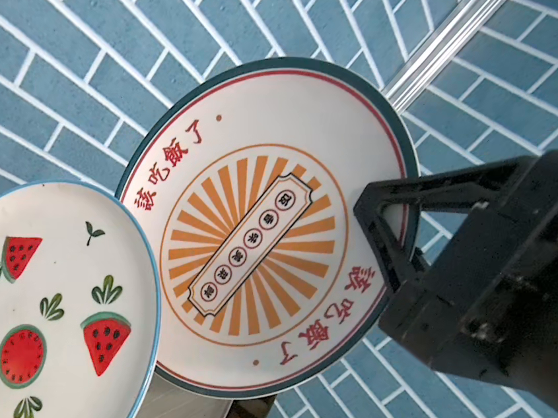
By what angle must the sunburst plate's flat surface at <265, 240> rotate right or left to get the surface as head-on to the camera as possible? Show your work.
Normal (right, down, forward): x=-0.26, y=-0.34, z=-0.90
Result: turn it right by 17°
